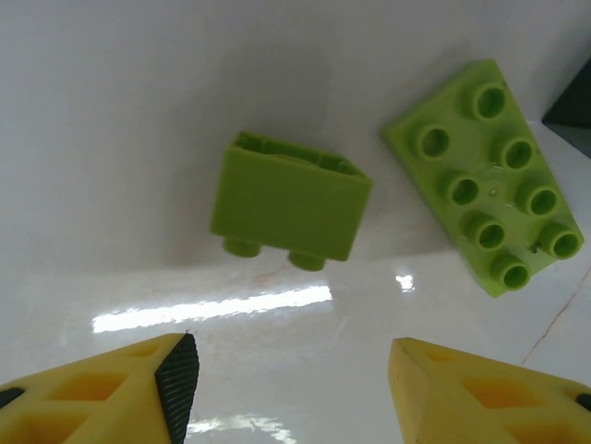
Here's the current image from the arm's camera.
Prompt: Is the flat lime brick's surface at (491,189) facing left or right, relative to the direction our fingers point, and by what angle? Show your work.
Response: Normal (right, down, forward): x=0.01, y=0.36, z=-0.93
Fingers: x=0.01, y=-0.45, z=0.89
Result: right by 1°

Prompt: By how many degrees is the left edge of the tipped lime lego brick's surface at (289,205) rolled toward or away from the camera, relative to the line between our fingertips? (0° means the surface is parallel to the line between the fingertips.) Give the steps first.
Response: Normal (right, down, forward): x=0.05, y=0.35, z=-0.94
Line between the fingertips: x=1.00, y=0.01, z=0.00
Result: toward the camera by 3°

